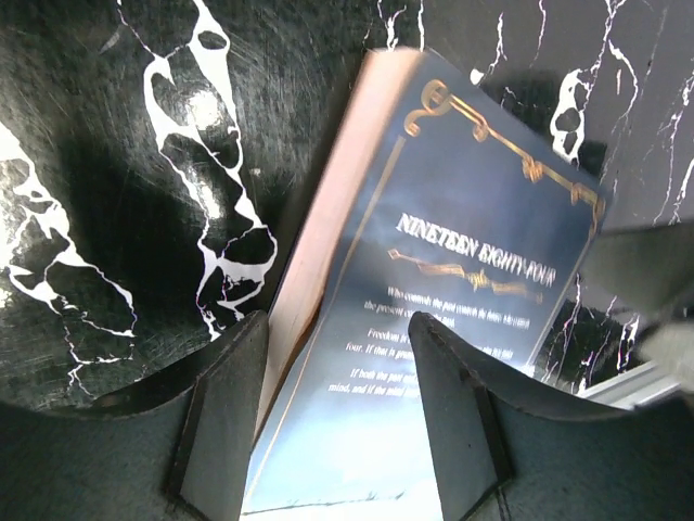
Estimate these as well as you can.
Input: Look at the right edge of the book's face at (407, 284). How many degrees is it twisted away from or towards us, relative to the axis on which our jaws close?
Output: Away by 30 degrees.
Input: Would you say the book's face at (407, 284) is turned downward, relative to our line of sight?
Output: Yes.
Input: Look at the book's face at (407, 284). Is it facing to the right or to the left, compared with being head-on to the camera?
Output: Right.
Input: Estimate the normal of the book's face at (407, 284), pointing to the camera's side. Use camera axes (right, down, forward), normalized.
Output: (0.49, 0.36, -0.79)
